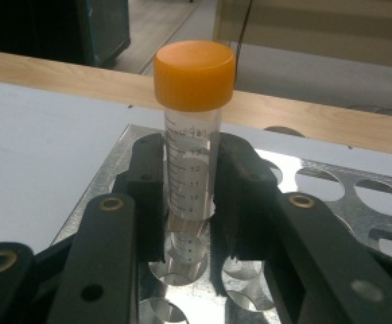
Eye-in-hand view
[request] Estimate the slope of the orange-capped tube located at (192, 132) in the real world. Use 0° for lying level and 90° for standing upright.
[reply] 87 degrees
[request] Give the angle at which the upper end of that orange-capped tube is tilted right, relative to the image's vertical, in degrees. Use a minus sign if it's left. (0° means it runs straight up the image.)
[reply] 2
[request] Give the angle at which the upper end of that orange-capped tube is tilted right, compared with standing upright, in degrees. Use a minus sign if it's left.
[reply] -3
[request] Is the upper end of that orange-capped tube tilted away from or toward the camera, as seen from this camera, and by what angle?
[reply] 40 degrees toward
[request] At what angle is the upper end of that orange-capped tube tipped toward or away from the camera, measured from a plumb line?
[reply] 1 degree away
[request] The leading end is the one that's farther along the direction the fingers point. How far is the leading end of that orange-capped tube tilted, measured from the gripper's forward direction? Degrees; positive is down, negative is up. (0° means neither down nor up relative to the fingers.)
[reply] 66
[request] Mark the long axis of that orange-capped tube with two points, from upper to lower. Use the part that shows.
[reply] (196, 41) and (189, 219)
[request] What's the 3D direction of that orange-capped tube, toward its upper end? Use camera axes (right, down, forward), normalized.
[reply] [0.04, -0.74, -0.67]
